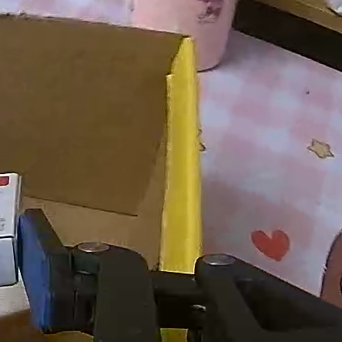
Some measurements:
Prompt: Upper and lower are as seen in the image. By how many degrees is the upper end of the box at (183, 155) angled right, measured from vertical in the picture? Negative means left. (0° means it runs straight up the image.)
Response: 1

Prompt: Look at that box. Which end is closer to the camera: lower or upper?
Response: lower

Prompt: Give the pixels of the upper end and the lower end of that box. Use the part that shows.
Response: (181, 38) and (178, 272)

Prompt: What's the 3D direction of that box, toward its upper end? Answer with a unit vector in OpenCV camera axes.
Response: x=0.02, y=-0.68, z=0.73

